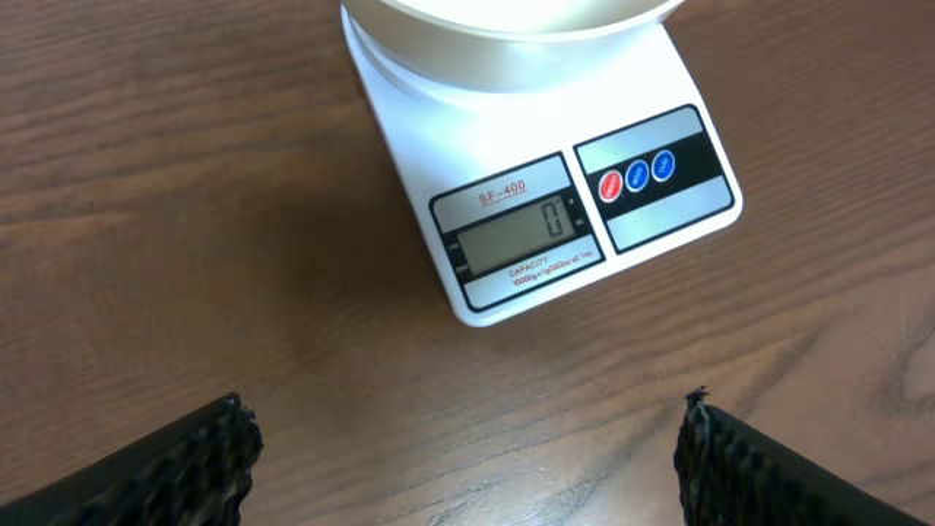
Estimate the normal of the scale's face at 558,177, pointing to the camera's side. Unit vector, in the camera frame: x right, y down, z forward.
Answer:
[0.09, -0.11, -0.99]
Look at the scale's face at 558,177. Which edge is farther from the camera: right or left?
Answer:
right
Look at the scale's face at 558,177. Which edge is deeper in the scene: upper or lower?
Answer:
upper
